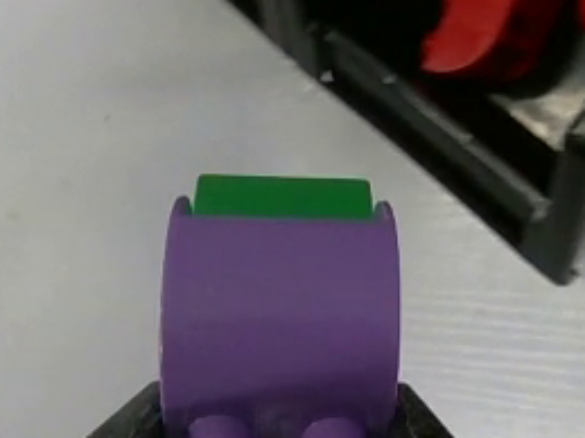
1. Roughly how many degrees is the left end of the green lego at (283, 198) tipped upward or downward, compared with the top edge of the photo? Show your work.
Ends: left (193, 198); right (374, 198)
Result: 0 degrees.
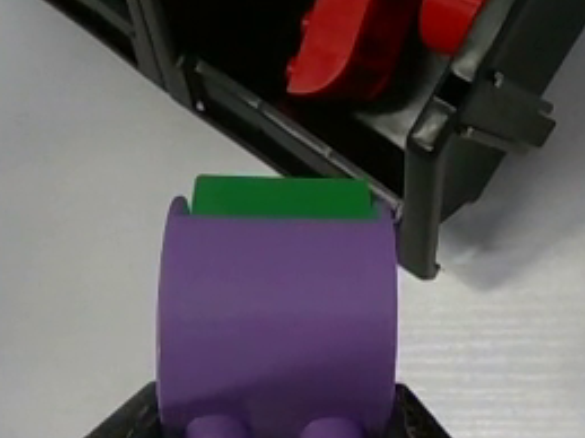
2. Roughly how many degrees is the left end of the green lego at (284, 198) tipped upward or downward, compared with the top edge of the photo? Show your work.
Ends: left (191, 196); right (376, 201)
Result: 2 degrees up.
